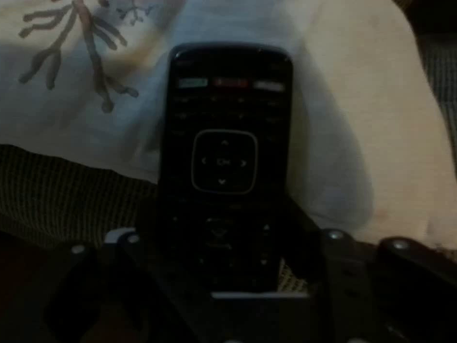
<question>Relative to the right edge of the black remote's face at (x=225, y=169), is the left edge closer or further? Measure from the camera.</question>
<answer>closer</answer>
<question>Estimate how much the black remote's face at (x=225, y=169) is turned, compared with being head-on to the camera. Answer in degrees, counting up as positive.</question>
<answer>-1</answer>
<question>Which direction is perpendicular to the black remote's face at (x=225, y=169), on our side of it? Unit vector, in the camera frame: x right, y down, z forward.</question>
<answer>x=0.22, y=0.02, z=-0.98</answer>
